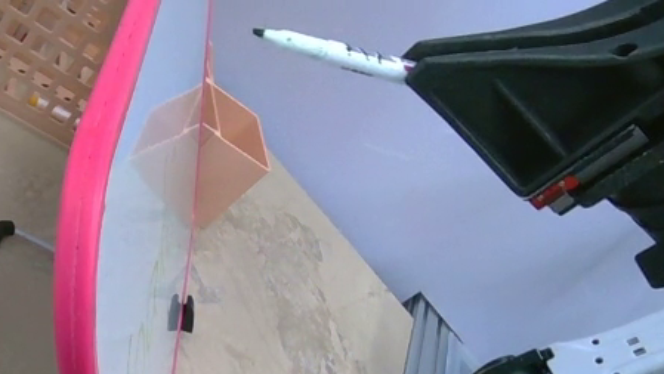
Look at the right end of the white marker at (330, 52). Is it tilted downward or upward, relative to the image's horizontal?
downward
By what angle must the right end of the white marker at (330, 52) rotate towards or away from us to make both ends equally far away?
turn it 13° towards us
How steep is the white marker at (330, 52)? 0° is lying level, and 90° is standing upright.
25°
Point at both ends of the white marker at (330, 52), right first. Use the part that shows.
(410, 75) and (253, 30)
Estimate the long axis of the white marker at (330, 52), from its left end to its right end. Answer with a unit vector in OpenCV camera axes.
[0.92, 0.27, 0.28]
